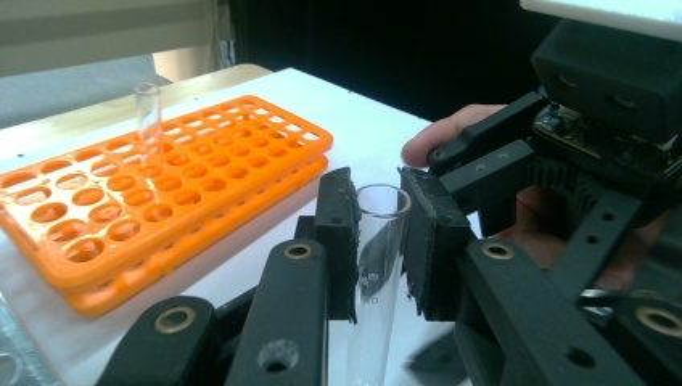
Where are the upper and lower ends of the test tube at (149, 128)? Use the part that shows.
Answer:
(147, 83) and (151, 172)
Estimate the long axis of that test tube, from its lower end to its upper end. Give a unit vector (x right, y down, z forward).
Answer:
x=0.35, y=-0.60, z=-0.71
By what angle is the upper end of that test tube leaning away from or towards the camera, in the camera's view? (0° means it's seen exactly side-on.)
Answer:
44 degrees towards the camera
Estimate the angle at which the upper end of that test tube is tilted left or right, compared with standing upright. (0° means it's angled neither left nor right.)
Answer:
6 degrees right
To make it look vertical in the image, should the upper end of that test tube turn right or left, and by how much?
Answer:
turn it 3 degrees right
